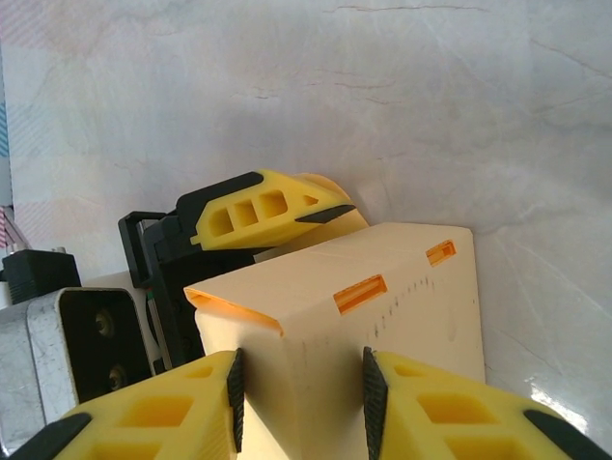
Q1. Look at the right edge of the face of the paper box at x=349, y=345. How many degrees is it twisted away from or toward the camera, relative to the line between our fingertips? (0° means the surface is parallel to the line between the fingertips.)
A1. Away from the camera by 43°

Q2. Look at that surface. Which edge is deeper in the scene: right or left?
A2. The right edge

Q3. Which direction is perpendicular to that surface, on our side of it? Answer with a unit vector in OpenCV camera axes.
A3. x=0.69, y=-0.06, z=-0.72

